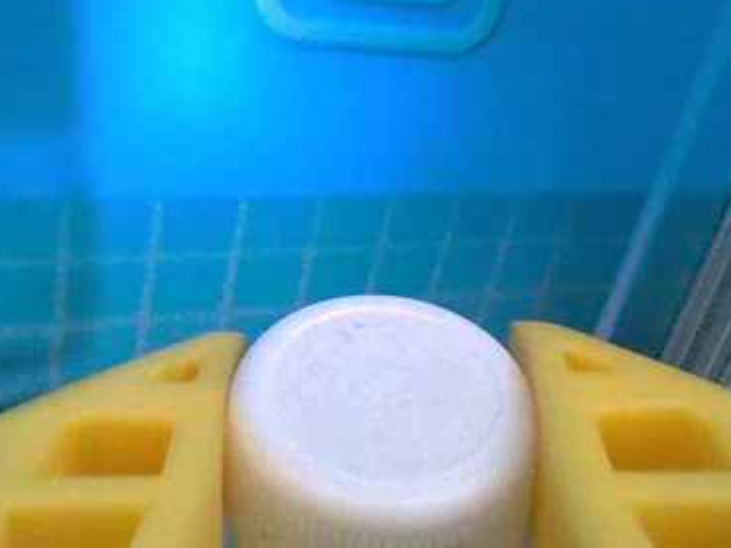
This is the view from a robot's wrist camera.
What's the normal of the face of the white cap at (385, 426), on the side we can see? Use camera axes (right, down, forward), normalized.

(0.04, -0.74, -0.67)

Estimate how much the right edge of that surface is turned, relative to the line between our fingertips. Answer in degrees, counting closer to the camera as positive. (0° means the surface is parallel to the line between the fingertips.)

-3

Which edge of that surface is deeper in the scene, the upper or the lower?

The upper edge

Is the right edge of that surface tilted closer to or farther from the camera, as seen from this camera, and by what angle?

Farther from the camera by 4°

